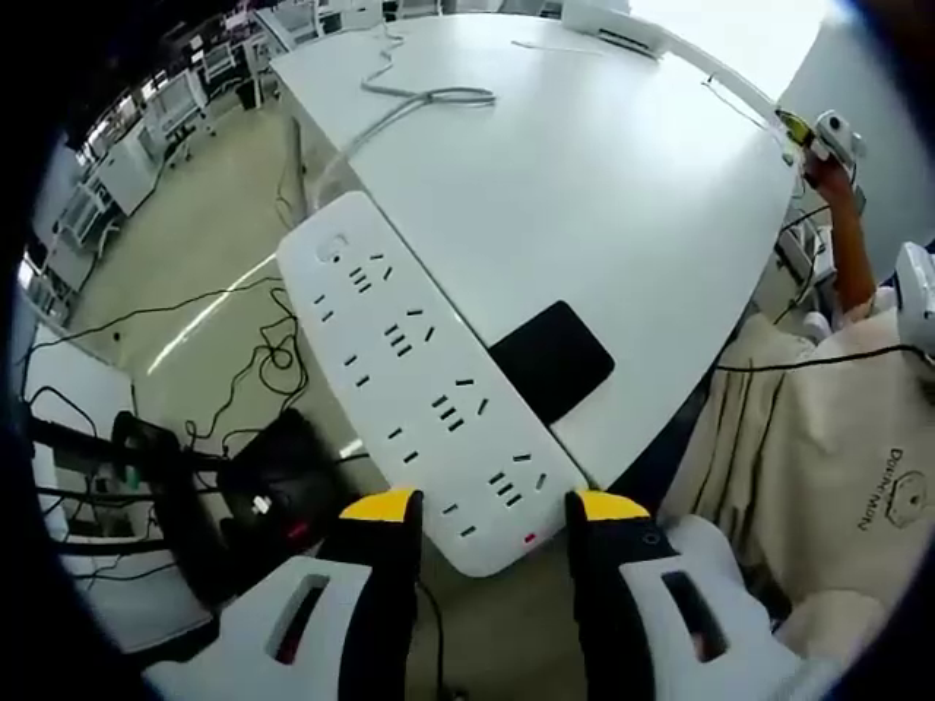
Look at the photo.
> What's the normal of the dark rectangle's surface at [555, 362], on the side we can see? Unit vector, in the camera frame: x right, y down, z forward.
[0.03, -0.33, -0.94]
